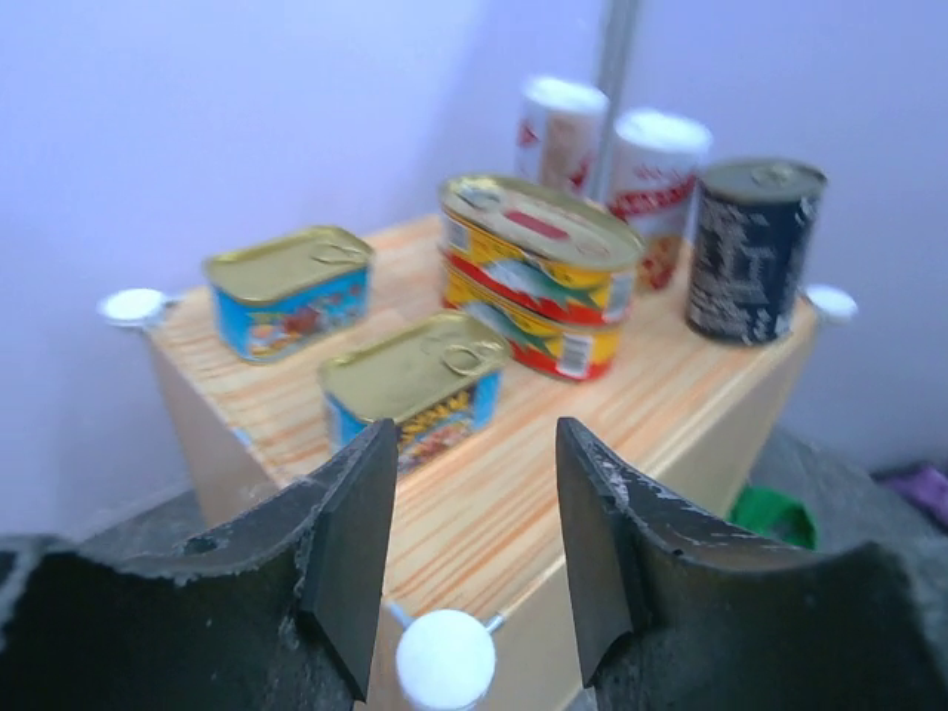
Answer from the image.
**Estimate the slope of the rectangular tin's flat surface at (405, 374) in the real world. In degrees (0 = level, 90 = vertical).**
6 degrees

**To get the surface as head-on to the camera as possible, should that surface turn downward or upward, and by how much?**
Turn it 46 degrees down

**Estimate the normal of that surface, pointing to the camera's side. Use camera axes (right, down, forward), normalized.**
(0.15, -0.74, -0.66)

